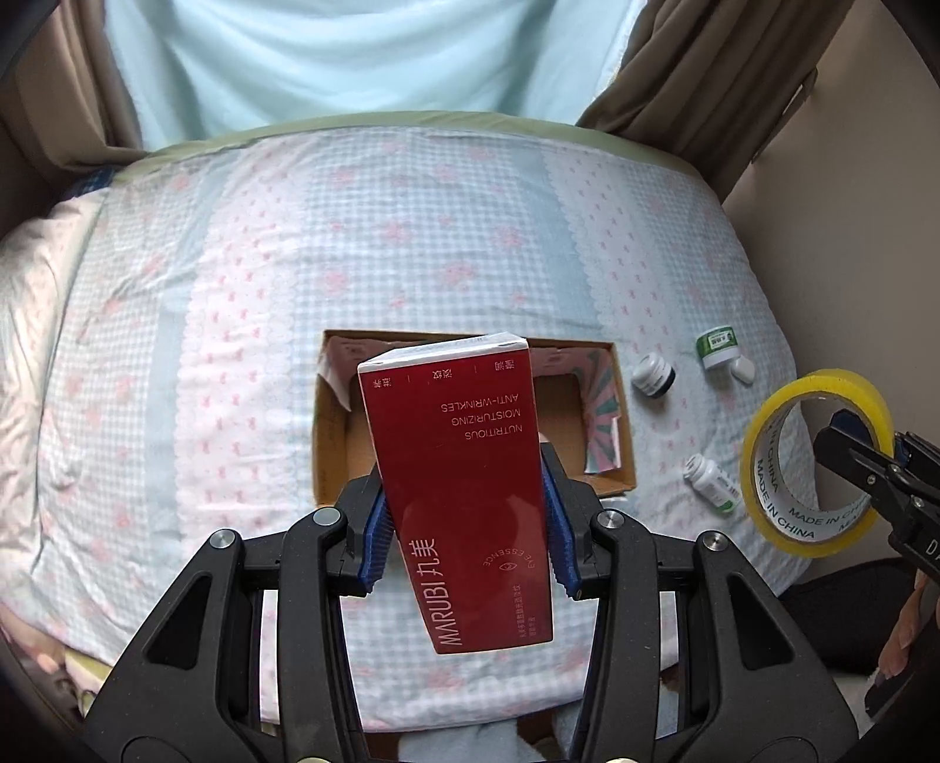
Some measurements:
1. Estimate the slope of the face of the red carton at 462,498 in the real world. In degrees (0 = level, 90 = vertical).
27 degrees.
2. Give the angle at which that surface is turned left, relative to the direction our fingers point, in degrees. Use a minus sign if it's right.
0
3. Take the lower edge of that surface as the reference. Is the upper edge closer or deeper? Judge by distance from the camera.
Closer.
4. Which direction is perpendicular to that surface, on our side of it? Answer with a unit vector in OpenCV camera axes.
x=0.02, y=0.18, z=-0.98
